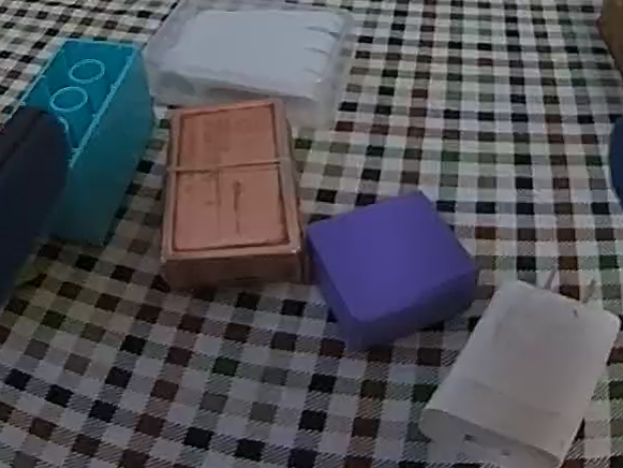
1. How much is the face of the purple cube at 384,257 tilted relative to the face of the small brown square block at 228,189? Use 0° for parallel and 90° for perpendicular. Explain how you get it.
Normal (right, down, forward): [-0.04, -0.60, -0.80]
Other normal: [-0.07, -0.60, -0.80]
Result: 2 deg
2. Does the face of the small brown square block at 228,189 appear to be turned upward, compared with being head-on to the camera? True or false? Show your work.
Normal (right, down, forward): [-0.07, -0.60, -0.80]
Result: true
